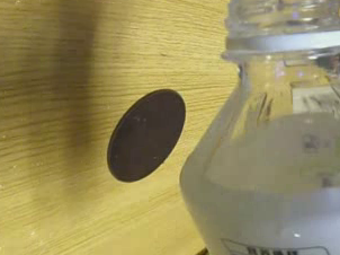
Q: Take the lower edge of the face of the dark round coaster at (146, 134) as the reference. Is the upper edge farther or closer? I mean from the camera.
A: closer
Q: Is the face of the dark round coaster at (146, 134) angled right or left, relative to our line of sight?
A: right
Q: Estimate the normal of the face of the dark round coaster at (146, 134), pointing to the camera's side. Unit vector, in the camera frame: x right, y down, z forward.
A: [0.72, 0.42, -0.55]
